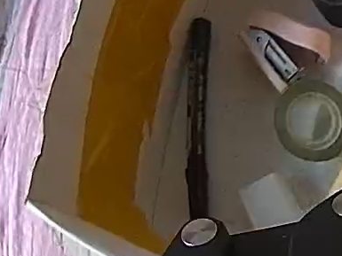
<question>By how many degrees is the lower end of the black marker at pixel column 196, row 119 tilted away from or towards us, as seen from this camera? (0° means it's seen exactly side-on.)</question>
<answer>14° towards</answer>
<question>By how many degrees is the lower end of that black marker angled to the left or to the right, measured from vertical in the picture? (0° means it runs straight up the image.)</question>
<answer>0°</answer>
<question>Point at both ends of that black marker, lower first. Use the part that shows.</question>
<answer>column 201, row 219 and column 200, row 18</answer>
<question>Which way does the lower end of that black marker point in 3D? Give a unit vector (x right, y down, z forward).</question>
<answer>(-0.06, 0.98, -0.21)</answer>
